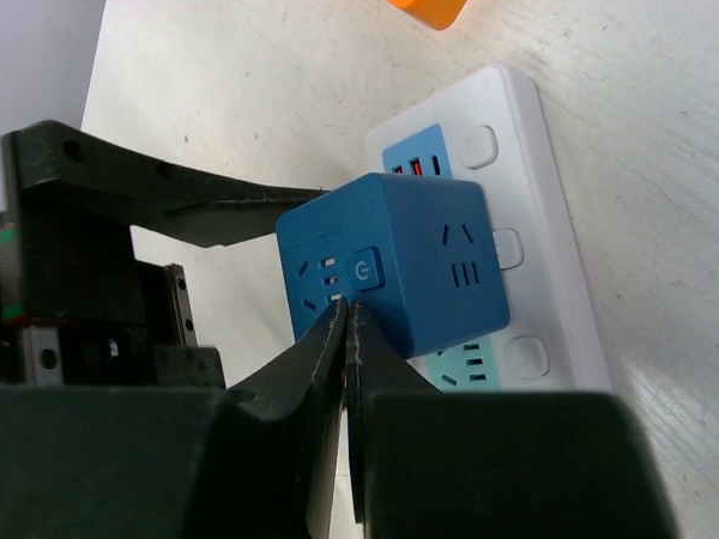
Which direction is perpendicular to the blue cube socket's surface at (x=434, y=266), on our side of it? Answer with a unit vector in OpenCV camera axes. [0.67, -0.17, -0.72]
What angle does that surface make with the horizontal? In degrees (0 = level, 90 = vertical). 88°
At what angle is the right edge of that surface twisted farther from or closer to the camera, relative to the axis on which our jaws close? Farther from the camera by 43°
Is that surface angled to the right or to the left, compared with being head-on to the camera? To the right
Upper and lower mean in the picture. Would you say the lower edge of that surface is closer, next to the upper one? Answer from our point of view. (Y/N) Y
